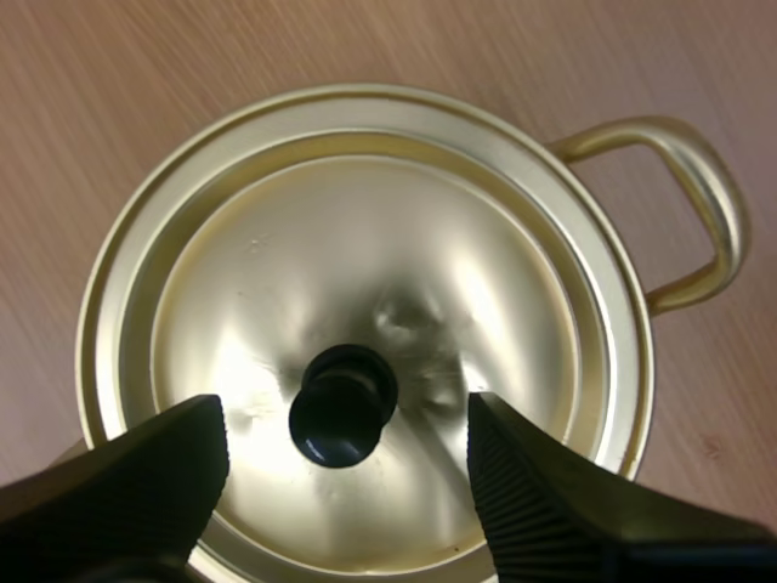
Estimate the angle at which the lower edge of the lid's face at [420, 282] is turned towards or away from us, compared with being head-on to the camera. 4° away from us
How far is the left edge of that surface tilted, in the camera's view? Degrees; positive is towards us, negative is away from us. 0
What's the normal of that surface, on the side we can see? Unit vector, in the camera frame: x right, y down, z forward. (-0.06, 0.09, -0.99)
